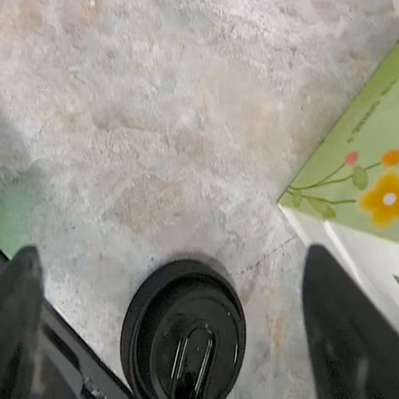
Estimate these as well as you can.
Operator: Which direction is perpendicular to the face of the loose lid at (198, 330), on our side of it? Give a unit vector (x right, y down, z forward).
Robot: x=0.41, y=0.18, z=-0.89
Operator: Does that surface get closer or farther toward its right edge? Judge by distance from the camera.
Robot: Farther
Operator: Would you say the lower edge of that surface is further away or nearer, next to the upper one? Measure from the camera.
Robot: Further away
